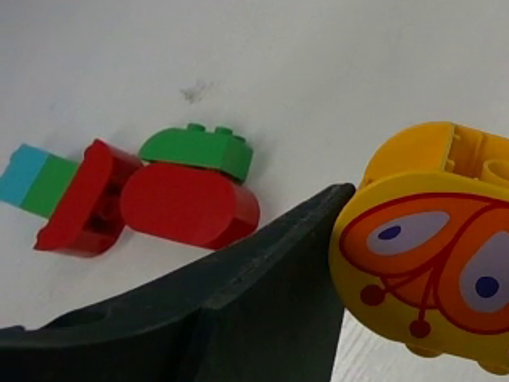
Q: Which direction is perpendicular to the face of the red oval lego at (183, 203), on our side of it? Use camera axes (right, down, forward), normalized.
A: [-0.38, -0.23, -0.90]
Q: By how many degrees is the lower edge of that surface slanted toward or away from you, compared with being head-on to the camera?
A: 14 degrees toward.
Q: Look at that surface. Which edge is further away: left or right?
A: Left.
